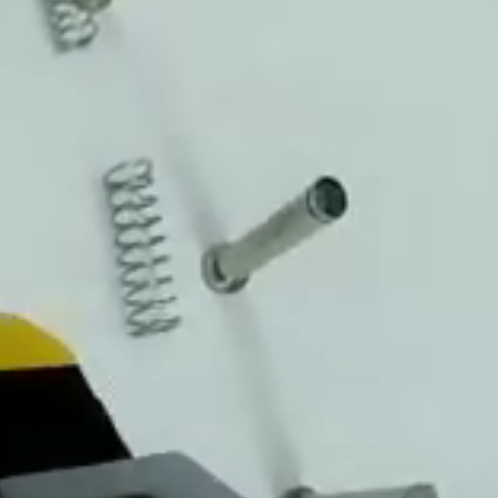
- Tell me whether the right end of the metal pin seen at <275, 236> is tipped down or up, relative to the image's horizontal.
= Up.
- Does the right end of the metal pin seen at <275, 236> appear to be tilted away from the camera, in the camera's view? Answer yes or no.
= No.
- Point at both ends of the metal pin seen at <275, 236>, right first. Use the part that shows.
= <343, 187> and <205, 281>
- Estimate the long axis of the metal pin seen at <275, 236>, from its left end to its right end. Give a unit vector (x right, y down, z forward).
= [0.49, -0.29, -0.82]
